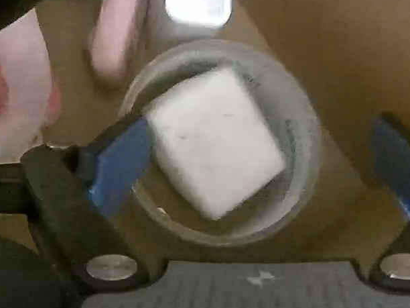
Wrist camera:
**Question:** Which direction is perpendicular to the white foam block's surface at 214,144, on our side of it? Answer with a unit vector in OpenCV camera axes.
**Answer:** [0.20, 0.04, -0.98]

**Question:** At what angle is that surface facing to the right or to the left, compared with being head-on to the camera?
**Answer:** right by 13°

